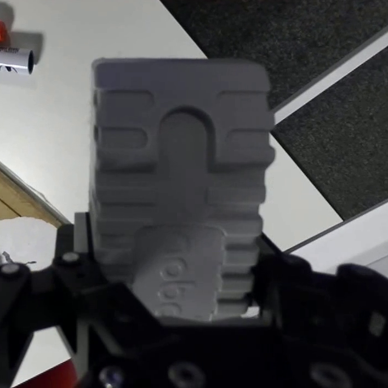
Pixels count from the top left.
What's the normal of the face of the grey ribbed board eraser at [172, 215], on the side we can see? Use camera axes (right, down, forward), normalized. [0.27, 0.26, -0.93]
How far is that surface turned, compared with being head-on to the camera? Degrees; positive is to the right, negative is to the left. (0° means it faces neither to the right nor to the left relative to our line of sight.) 13
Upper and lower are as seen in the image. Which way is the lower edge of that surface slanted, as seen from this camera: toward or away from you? away
